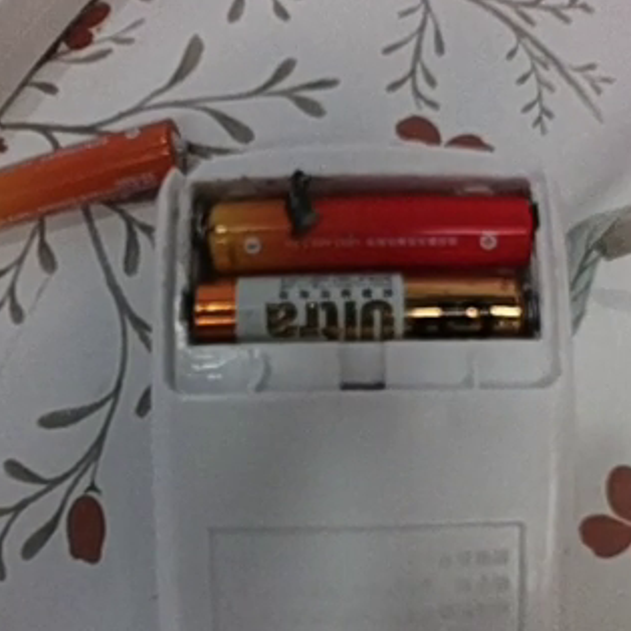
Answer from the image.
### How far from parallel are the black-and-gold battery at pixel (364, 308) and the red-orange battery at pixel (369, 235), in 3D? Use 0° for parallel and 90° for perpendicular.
3 deg.

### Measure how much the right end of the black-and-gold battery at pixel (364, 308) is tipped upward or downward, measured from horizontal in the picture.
0 deg.

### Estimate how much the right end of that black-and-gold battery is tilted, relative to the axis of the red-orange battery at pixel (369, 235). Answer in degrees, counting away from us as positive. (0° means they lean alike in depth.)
2

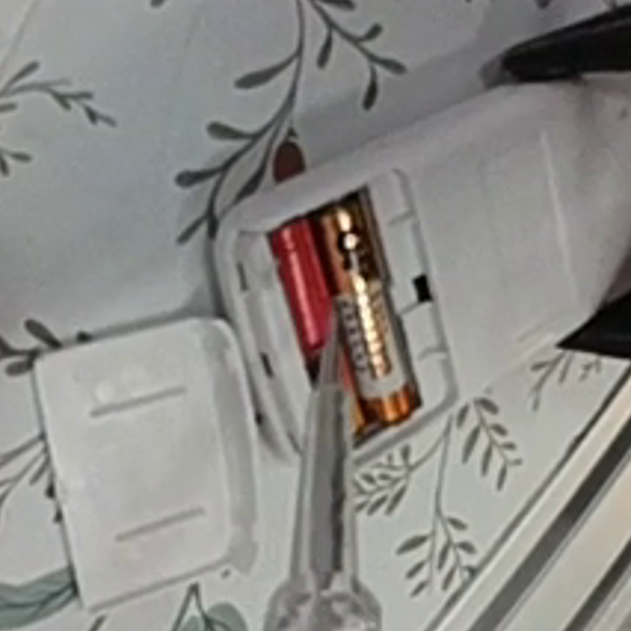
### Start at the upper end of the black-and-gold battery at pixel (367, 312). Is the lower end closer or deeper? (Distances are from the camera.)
Deeper.

